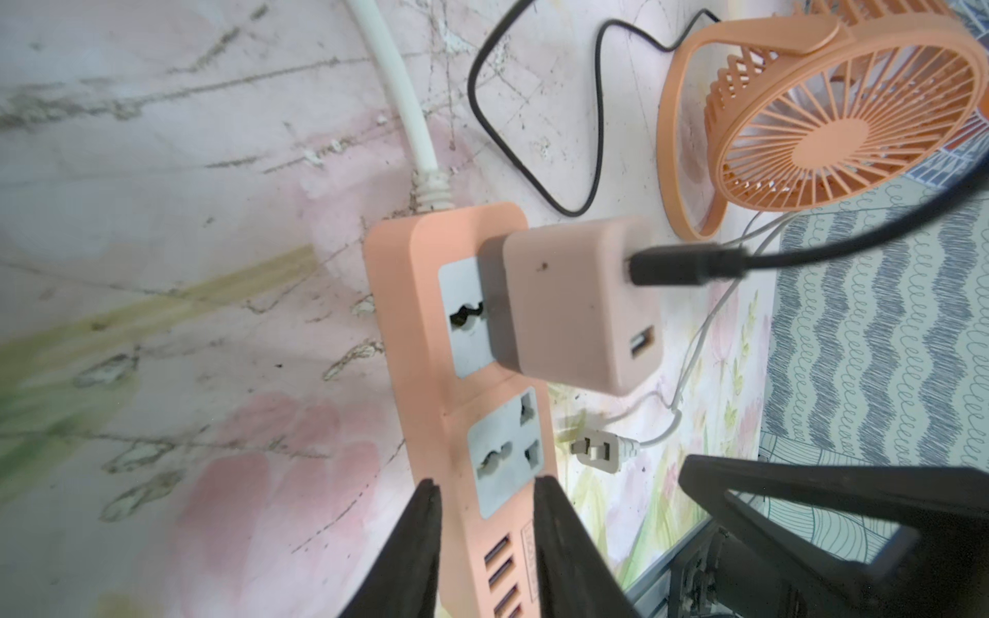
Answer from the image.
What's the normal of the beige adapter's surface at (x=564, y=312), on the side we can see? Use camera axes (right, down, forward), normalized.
(-0.67, 0.29, -0.68)
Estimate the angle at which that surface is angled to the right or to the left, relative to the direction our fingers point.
44 degrees to the left.
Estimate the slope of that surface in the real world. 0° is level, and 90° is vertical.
86 degrees.
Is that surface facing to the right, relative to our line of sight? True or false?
False.
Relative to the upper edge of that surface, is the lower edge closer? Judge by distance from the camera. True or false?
False.
